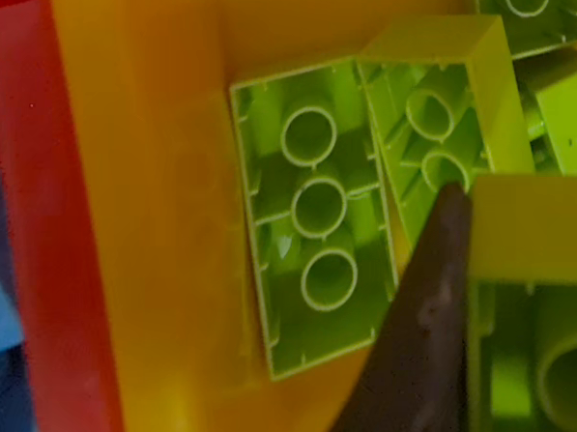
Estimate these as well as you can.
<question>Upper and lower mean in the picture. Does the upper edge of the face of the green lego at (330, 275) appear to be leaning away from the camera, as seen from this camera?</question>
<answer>no</answer>
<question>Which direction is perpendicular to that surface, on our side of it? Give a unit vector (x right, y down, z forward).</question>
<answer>[-0.02, 0.29, -0.96]</answer>
